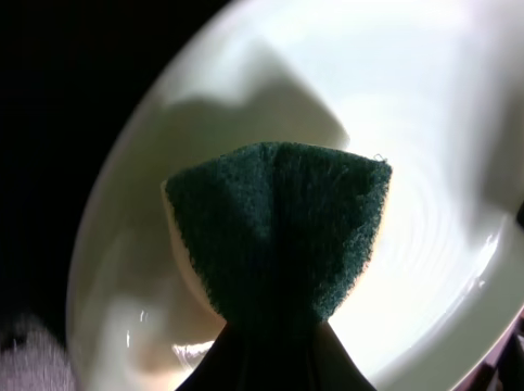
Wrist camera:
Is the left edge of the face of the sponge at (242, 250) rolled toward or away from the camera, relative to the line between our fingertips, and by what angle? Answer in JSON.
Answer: {"direction": "away", "degrees": 1}
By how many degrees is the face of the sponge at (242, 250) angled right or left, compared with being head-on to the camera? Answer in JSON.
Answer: {"direction": "left", "degrees": 6}
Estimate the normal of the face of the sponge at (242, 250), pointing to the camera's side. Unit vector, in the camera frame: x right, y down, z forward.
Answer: [-0.05, -0.12, -0.99]
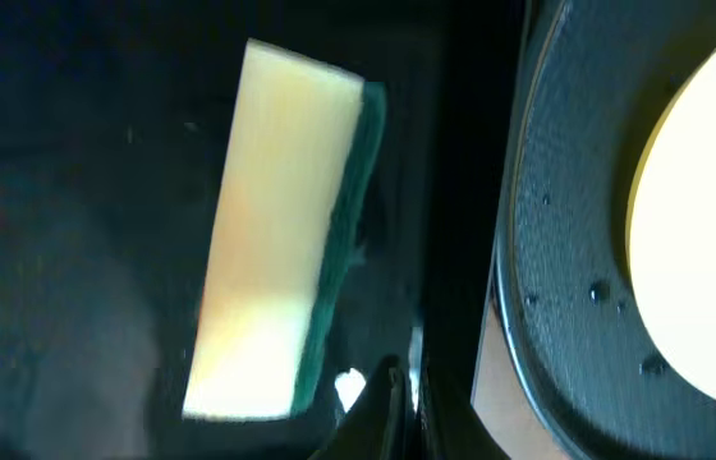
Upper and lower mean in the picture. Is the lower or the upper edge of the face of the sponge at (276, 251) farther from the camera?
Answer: Lower
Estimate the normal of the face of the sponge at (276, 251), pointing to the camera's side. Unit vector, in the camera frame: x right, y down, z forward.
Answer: [0.16, 0.28, -0.94]
